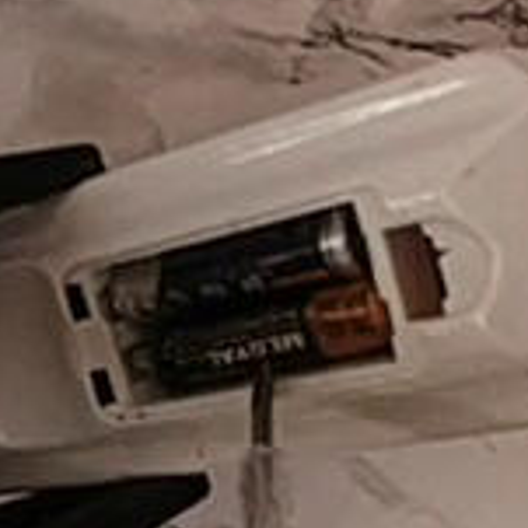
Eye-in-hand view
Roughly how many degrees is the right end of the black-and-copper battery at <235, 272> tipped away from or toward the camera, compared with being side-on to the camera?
Toward by 35 degrees.
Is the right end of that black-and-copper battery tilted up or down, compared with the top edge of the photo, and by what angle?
Up by 15 degrees.
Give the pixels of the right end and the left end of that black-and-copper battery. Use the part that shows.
<363, 238> and <108, 305>
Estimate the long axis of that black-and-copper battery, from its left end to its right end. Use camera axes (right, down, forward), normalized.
x=0.81, y=-0.21, z=-0.55
